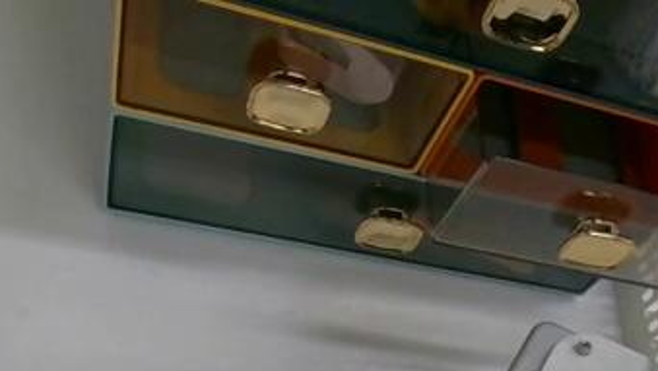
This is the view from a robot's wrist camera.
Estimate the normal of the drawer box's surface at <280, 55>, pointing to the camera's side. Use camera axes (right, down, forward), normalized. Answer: x=0.02, y=0.75, z=-0.66
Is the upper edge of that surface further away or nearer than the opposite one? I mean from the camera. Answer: Nearer
